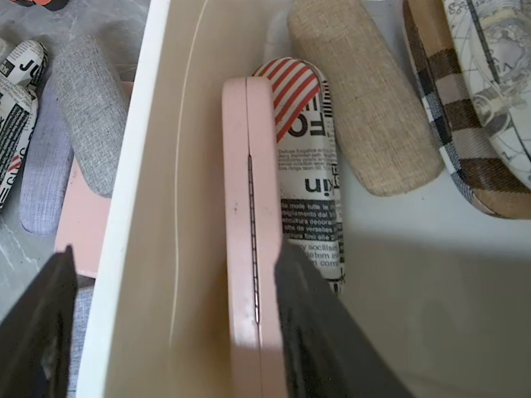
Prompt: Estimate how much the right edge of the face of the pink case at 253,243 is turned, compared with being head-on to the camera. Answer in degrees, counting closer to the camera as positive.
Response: 6

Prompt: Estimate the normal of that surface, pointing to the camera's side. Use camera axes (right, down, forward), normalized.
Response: (-0.07, 0.01, -1.00)

